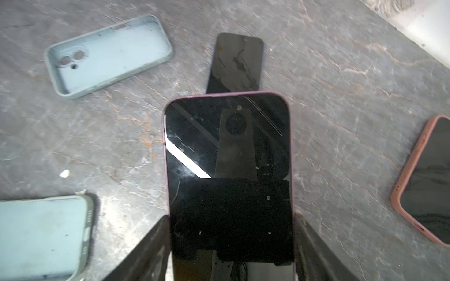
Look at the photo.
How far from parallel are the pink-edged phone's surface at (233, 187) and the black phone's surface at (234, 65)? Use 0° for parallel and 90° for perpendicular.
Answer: 15 degrees
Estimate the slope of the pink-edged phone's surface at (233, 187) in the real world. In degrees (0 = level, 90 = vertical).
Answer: 17 degrees
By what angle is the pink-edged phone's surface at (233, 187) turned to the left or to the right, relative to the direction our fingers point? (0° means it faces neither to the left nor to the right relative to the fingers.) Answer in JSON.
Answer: {"direction": "left", "degrees": 3}
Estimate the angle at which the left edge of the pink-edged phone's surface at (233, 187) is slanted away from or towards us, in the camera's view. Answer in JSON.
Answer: {"direction": "away", "degrees": 2}
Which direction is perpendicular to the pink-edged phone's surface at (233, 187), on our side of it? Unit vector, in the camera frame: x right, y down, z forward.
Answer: [-0.08, 0.04, -1.00]
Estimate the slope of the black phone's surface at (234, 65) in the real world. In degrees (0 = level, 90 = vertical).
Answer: 2 degrees
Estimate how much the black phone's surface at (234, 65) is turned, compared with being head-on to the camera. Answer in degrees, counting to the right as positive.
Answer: 4
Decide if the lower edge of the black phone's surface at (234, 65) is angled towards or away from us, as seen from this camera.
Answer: towards
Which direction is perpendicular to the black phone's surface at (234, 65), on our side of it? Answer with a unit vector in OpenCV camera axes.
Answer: [0.00, -0.21, -0.98]
